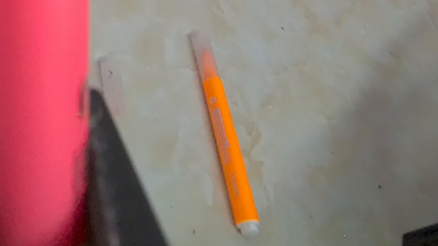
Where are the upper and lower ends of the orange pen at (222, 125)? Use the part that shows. (197, 31) and (251, 235)
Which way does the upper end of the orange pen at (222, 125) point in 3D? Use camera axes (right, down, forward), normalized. x=-0.20, y=-0.90, z=0.40
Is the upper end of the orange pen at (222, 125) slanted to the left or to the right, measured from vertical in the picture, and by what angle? 15 deg left
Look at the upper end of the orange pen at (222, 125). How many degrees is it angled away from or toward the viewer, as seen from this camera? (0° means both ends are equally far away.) 24 deg away
